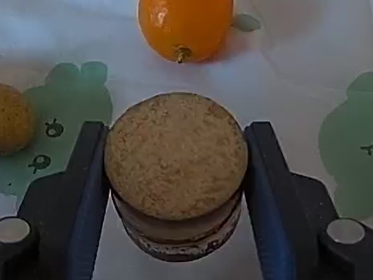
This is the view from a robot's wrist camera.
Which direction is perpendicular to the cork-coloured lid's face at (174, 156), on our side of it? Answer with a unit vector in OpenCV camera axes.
[-0.01, -0.40, -0.92]
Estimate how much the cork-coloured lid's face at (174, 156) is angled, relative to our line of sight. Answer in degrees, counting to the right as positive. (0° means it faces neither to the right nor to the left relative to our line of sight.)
-2
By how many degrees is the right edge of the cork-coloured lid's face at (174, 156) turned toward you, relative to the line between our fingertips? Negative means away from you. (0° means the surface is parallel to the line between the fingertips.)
2
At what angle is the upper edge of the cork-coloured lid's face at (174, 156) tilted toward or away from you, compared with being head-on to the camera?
21° away from me.
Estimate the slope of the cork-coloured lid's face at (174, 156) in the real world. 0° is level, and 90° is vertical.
11°.
